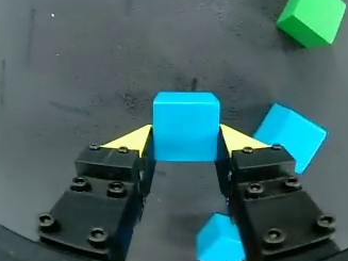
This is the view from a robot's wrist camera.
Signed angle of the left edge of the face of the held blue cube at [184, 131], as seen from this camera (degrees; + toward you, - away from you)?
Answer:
0
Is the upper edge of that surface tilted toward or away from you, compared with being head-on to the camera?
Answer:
Toward
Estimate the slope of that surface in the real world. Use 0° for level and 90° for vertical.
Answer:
6 deg
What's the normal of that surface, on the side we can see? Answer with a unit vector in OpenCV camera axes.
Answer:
(-0.05, 0.37, -0.93)
